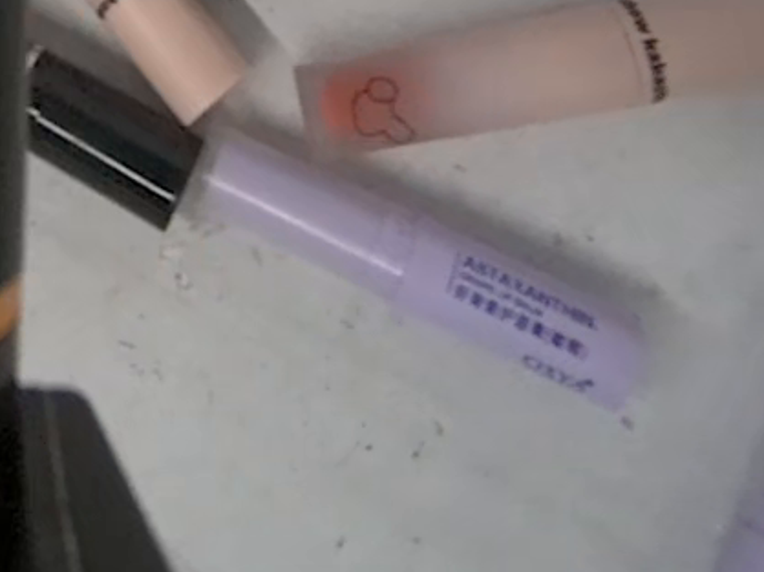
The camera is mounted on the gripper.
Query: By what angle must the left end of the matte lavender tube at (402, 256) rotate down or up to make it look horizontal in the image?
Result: turn it 27° down
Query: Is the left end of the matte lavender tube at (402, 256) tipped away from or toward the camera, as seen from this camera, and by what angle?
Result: 3° toward the camera
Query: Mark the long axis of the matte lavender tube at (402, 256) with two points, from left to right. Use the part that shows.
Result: (201, 156) and (638, 375)
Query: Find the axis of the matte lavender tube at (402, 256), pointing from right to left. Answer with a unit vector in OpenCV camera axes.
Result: [-0.92, -0.39, -0.04]
